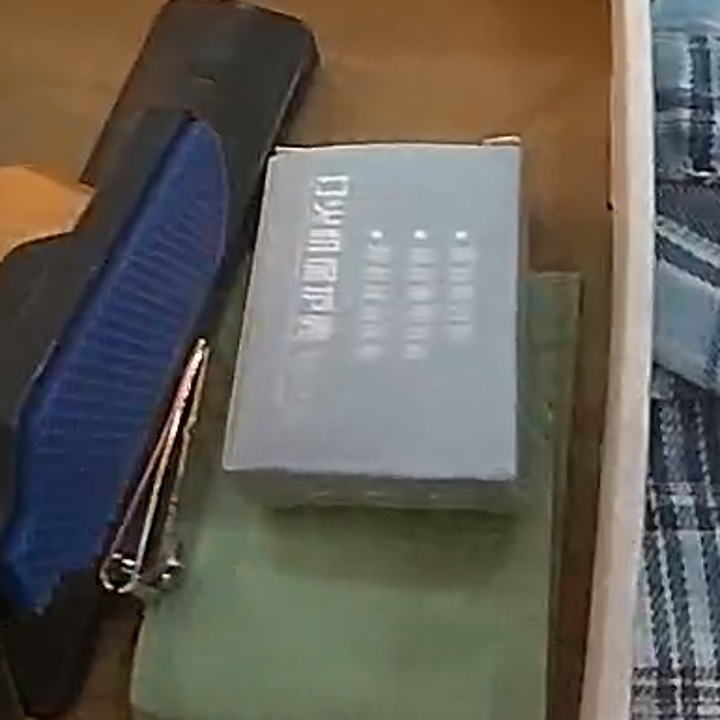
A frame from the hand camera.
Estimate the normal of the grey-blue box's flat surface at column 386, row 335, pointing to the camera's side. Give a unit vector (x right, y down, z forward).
[-0.23, -0.35, -0.91]
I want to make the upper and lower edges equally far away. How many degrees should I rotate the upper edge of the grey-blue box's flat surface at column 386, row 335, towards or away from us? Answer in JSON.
{"turn": "towards", "degrees": 22}
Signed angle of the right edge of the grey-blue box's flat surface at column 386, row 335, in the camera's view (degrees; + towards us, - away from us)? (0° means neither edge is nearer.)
13
